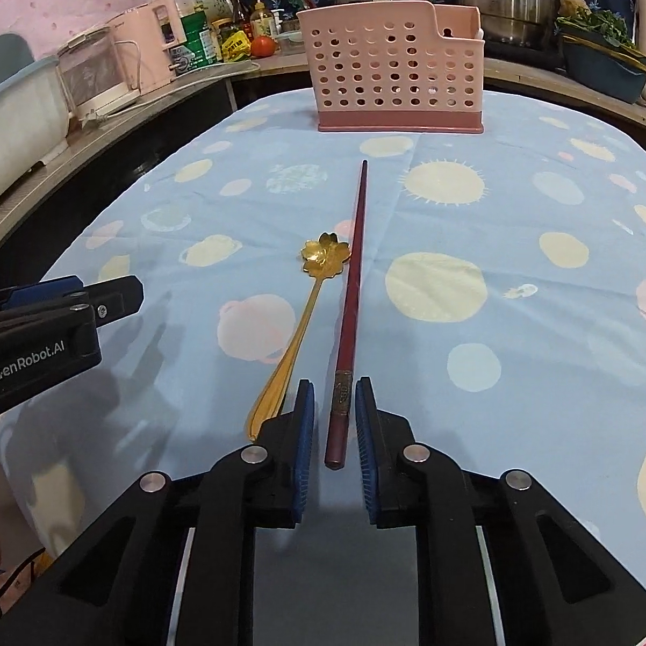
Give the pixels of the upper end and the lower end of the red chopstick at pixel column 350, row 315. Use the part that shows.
column 364, row 160 and column 333, row 469
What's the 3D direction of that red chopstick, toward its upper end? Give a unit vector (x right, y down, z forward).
(0.13, -0.79, 0.60)
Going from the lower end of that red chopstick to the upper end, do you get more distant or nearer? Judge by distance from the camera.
more distant
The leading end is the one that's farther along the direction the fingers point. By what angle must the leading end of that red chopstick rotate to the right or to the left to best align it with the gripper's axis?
turn it 7° left
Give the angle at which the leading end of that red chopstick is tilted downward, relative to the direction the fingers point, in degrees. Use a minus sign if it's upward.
-35
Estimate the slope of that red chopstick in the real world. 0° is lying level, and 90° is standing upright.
1°
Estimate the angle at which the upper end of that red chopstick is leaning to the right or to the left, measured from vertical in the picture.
6° right
